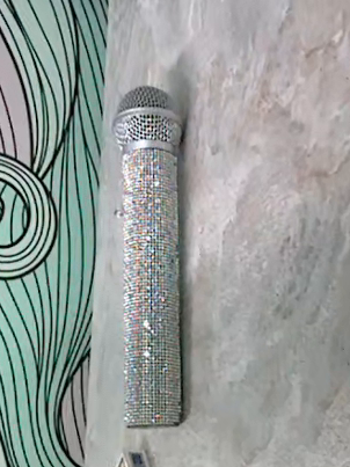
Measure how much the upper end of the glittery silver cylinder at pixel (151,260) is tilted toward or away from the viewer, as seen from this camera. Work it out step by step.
Ends: upper (148,87); lower (155,426)
Axis, lower to upper (right, down, forward): x=-0.02, y=-0.96, z=0.26
Result: away from the viewer by 14°

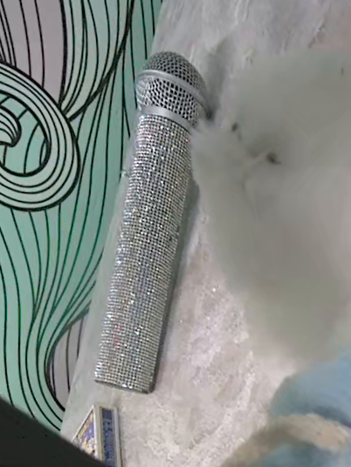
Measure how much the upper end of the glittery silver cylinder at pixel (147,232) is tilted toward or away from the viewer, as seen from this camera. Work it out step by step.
Ends: upper (177,54); lower (121,388)
Axis, lower to upper (right, down, forward): x=0.24, y=-0.94, z=0.26
Result: away from the viewer by 15°

